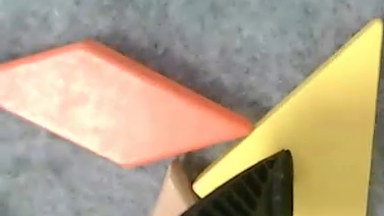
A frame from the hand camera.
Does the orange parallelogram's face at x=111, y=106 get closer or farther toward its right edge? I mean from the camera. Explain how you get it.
Normal (right, down, forward): [-0.18, 0.29, -0.94]
Result: closer
